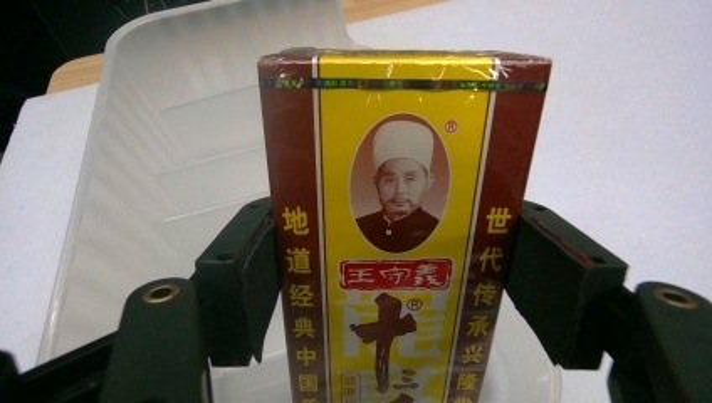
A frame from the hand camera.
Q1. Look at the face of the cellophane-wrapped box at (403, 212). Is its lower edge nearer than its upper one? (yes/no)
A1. No

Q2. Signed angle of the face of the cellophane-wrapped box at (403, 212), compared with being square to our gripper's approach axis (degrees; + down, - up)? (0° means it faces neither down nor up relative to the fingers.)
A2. 2

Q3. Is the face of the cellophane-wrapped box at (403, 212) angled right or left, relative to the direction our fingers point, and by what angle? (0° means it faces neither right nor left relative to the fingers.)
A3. 1 degree right

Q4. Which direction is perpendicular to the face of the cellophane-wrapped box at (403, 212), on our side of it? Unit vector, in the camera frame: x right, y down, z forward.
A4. (0.01, 0.35, -0.94)

